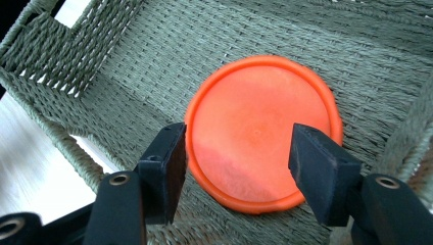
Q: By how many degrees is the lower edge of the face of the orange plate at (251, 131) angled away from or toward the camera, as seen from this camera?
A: Toward the camera by 10 degrees
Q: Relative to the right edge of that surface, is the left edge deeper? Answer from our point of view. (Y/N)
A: Y
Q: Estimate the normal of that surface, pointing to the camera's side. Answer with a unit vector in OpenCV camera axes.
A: x=-0.33, y=-0.22, z=-0.92
